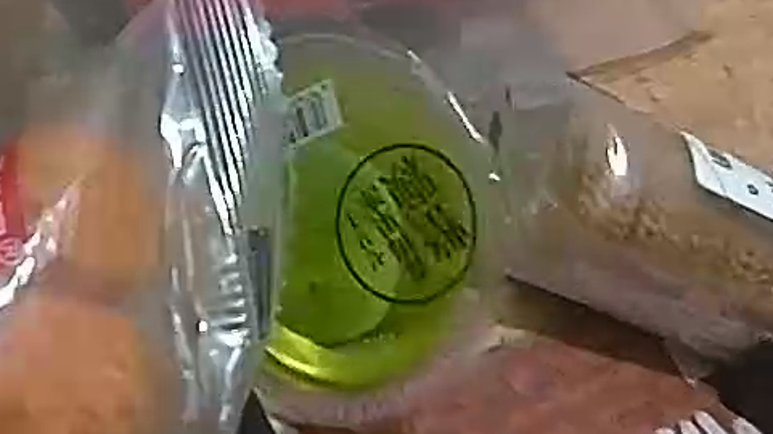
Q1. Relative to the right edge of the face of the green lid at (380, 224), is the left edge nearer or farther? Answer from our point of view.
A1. farther

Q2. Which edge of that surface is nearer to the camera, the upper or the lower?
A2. upper

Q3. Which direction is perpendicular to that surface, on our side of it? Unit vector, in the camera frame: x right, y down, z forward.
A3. [-0.27, 0.16, -0.95]

